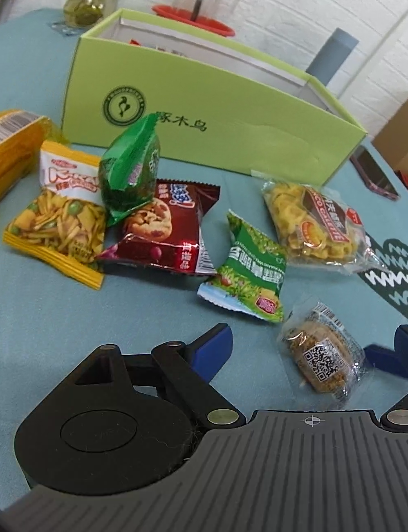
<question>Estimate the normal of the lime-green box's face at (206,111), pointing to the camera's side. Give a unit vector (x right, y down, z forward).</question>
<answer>(0.15, 0.81, -0.56)</answer>
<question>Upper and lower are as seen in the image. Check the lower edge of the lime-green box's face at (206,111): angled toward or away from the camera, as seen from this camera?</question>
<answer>Away.</answer>
